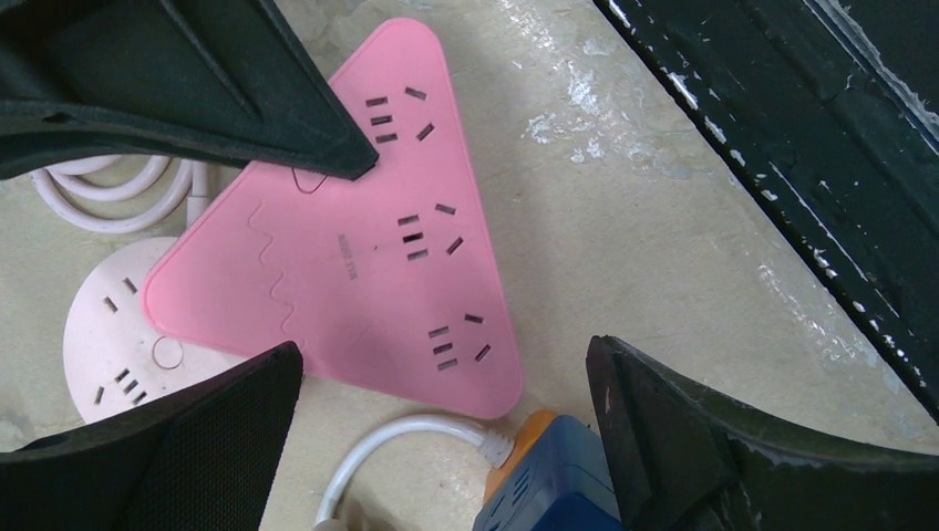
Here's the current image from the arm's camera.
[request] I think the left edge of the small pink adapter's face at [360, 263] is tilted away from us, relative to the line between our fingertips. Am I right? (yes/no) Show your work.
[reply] Normal (right, down, forward): (0.33, 0.08, -0.94)
Line between the fingertips: (1.00, 0.01, 0.00)
Result: no
